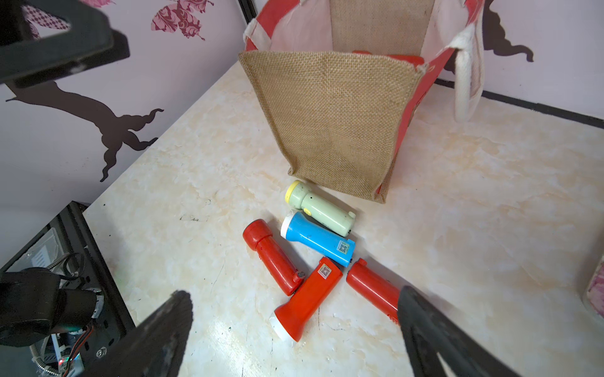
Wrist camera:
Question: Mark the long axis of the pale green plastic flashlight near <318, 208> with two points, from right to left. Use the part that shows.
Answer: <350, 230> and <288, 188>

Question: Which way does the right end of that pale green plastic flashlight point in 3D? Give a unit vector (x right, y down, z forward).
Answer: x=0.81, y=0.50, z=-0.32

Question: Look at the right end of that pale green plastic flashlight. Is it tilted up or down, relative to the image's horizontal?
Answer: Down

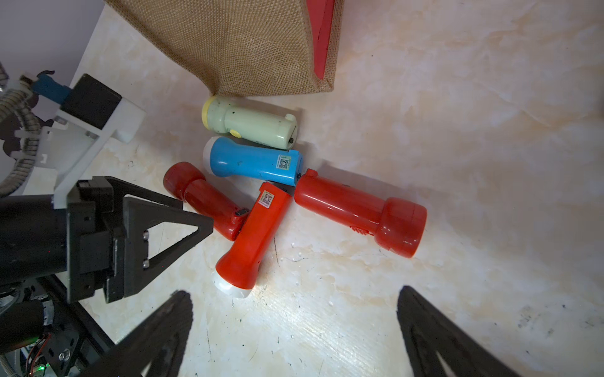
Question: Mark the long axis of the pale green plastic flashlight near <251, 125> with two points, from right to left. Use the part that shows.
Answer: <295, 139> and <202, 109>

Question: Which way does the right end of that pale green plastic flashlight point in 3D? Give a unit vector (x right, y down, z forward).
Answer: x=0.92, y=0.33, z=-0.23

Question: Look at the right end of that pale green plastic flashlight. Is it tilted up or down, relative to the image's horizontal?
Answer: Down

